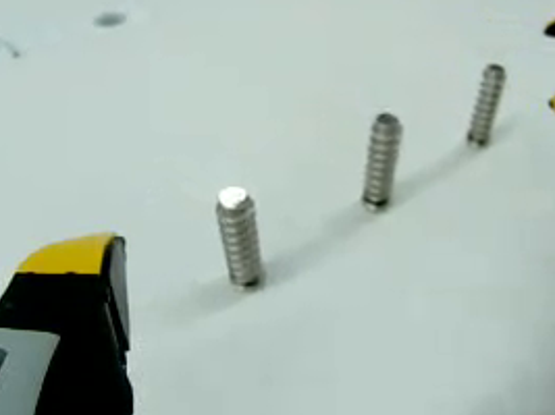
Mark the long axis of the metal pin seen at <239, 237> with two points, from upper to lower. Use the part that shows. <231, 187> and <249, 287>
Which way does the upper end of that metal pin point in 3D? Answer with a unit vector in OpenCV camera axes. x=-0.04, y=-0.69, z=-0.72
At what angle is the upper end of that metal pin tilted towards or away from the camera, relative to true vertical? 1° away from the camera
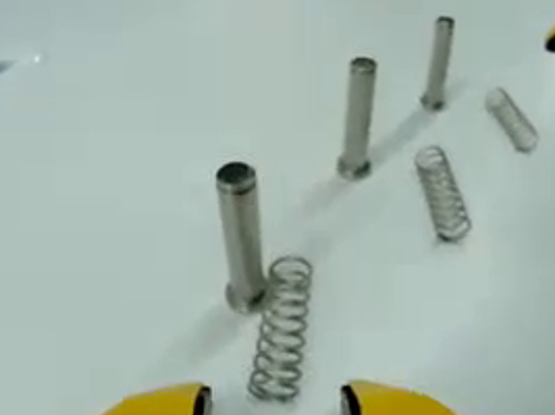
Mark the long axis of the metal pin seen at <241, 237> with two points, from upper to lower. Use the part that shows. <234, 162> and <249, 312>
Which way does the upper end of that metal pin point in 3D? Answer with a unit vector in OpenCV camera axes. x=-0.01, y=-0.74, z=-0.67
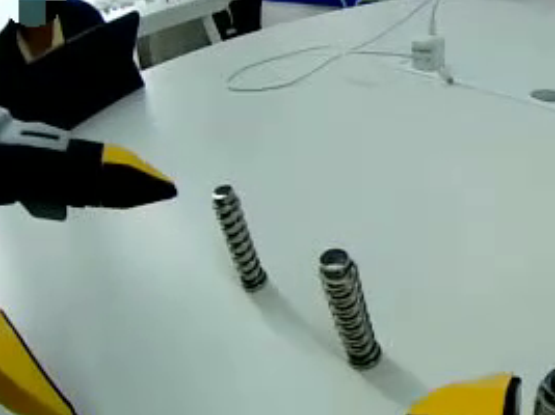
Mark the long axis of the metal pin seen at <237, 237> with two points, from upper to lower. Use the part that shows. <221, 185> and <257, 288>
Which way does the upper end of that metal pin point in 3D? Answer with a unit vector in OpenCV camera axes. x=-0.23, y=-0.83, z=-0.51
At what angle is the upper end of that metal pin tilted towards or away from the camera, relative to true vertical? 0°
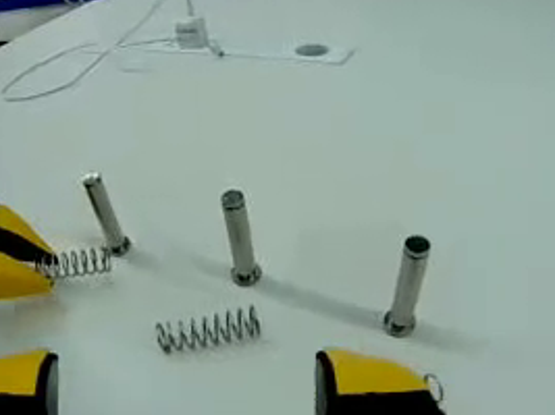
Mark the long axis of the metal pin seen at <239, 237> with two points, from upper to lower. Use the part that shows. <231, 189> and <247, 285>
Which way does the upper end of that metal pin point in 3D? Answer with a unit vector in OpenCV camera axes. x=-0.08, y=-0.76, z=-0.65
